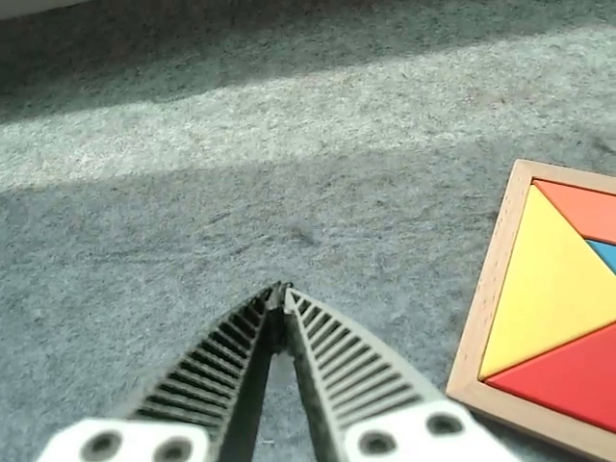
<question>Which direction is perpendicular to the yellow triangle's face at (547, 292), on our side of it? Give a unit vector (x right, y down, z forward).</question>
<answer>x=-0.20, y=-0.53, z=-0.82</answer>
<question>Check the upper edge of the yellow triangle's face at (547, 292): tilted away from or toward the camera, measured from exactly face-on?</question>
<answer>away</answer>
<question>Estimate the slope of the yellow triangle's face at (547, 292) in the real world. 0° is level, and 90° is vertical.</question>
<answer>1 degree</answer>
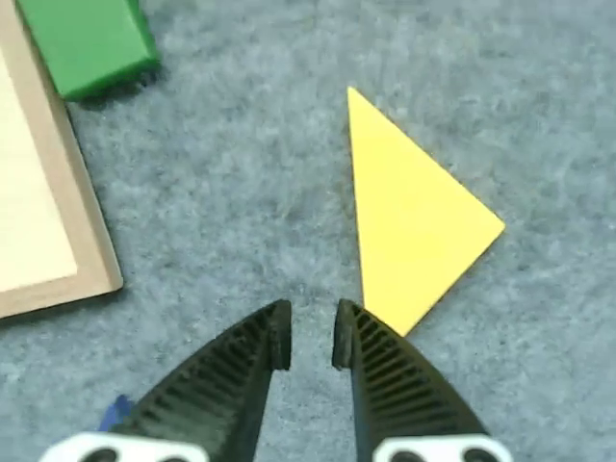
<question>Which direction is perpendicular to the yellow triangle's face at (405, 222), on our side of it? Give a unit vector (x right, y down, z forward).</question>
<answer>x=-0.12, y=0.17, z=-0.98</answer>
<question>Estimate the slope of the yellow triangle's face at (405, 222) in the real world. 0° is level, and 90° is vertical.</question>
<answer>1 degree</answer>
